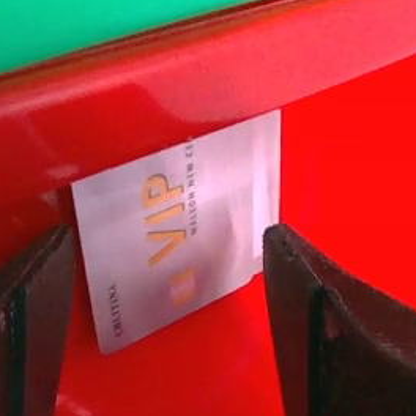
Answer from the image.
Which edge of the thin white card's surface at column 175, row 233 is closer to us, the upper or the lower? Upper
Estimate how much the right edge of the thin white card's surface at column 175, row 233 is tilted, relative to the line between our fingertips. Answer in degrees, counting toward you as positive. -35
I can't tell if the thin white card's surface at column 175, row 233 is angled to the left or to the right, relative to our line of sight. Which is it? Right
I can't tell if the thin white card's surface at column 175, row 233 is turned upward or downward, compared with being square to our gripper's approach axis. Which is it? Up
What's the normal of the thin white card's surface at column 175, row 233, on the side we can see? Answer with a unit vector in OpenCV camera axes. x=0.61, y=0.42, z=-0.66
